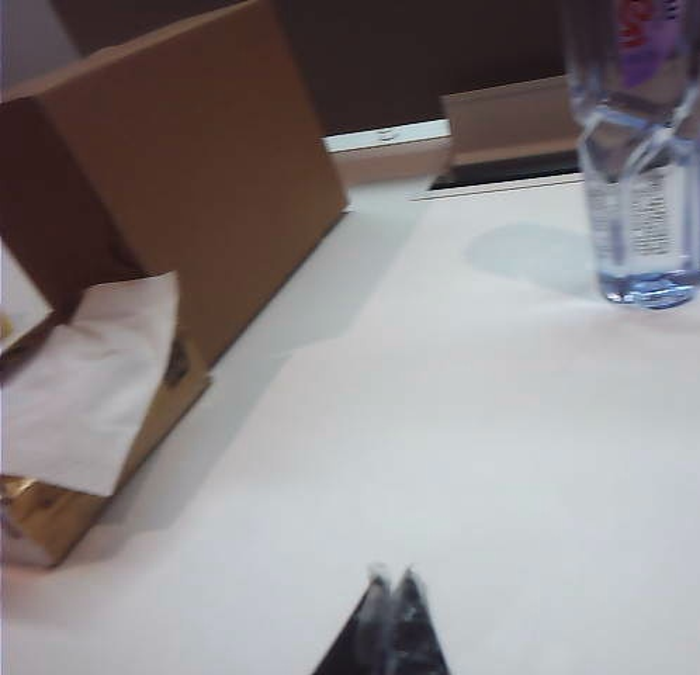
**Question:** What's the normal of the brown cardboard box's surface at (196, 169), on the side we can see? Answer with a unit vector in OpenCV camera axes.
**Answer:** x=0.87, y=-0.03, z=-0.50

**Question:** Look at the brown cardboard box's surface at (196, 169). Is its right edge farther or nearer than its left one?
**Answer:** Farther

